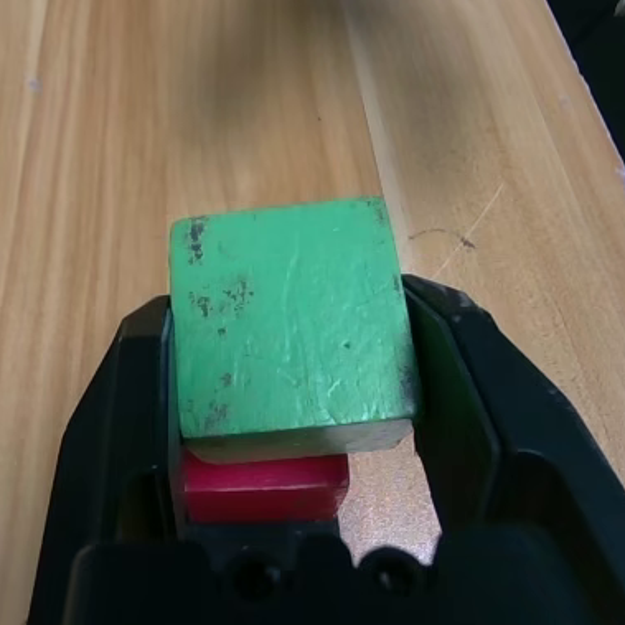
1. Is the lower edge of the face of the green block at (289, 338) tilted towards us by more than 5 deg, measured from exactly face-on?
Yes
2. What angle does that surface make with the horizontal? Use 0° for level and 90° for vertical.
8 deg
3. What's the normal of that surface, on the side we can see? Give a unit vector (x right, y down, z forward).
x=0.02, y=-0.37, z=-0.93
